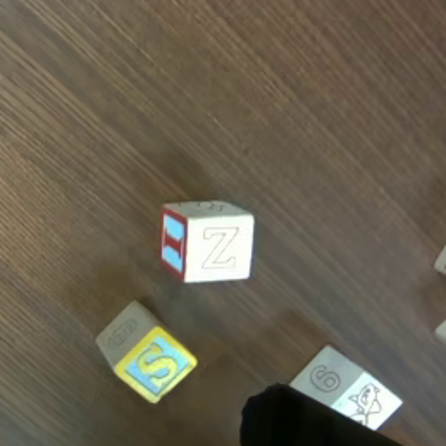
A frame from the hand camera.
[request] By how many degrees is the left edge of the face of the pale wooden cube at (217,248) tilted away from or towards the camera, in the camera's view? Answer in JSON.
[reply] {"direction": "towards", "degrees": 27}
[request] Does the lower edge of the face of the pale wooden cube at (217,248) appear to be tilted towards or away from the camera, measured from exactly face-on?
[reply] away
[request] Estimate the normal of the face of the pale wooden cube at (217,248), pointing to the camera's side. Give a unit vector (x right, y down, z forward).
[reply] x=0.44, y=0.26, z=-0.86
